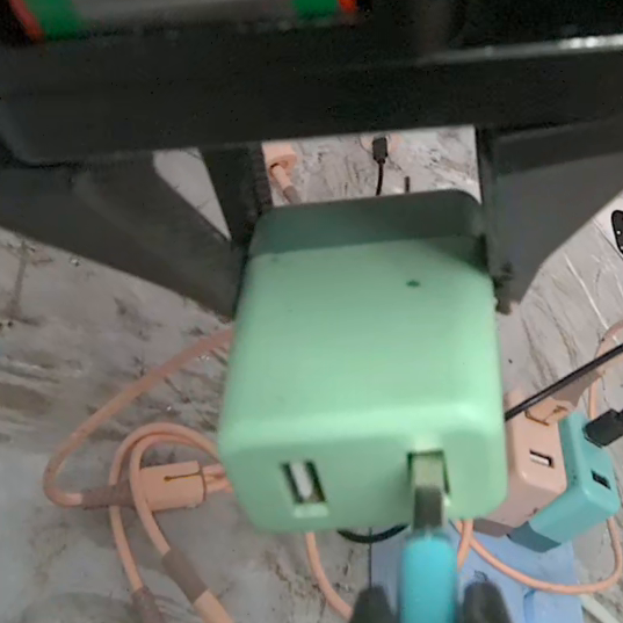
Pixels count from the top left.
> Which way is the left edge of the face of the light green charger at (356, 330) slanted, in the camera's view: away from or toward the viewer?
Away.
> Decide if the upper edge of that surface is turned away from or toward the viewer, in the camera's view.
Away.
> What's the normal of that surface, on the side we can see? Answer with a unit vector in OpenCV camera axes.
x=-0.20, y=-0.67, z=-0.72
